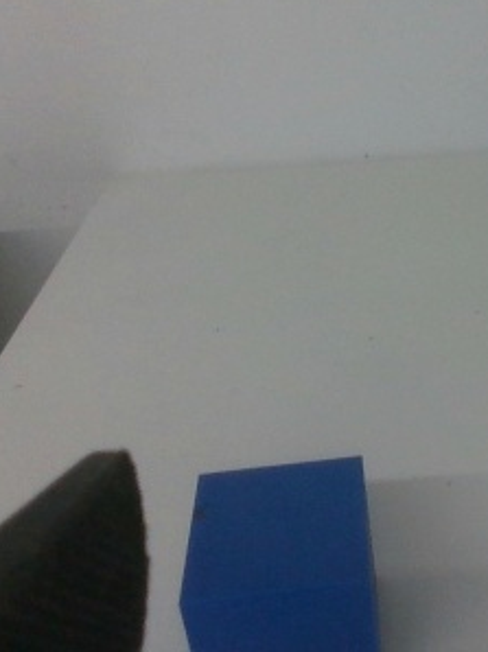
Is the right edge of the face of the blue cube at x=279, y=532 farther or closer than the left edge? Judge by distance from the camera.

closer

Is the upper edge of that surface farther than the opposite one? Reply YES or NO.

YES

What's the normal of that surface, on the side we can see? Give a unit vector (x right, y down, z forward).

(-0.14, -0.84, -0.53)

